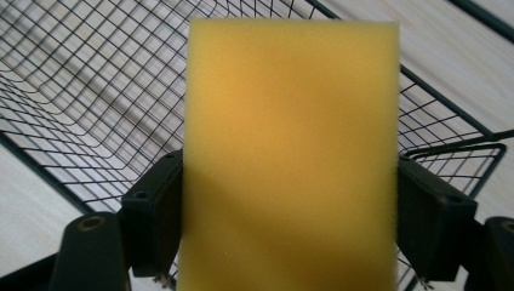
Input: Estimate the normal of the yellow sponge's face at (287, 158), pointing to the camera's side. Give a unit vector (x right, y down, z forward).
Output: x=0.00, y=0.01, z=-1.00
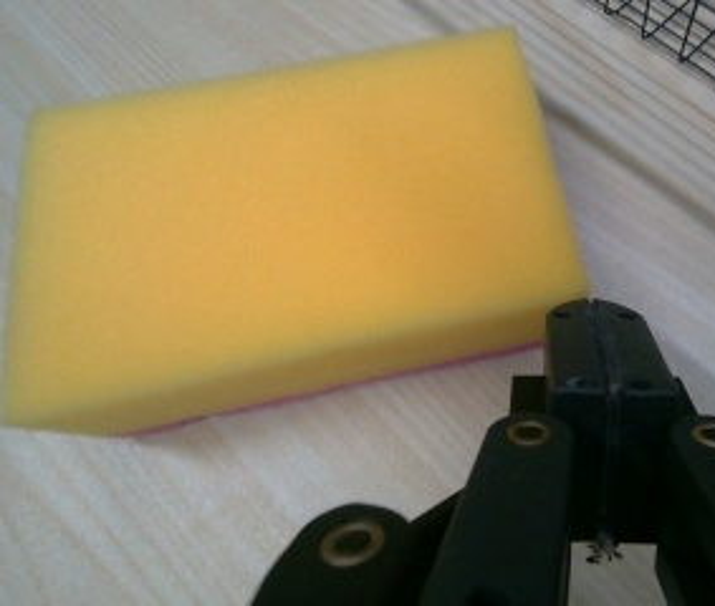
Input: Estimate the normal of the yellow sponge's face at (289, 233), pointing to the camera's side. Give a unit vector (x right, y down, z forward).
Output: x=-0.30, y=-0.31, z=-0.90
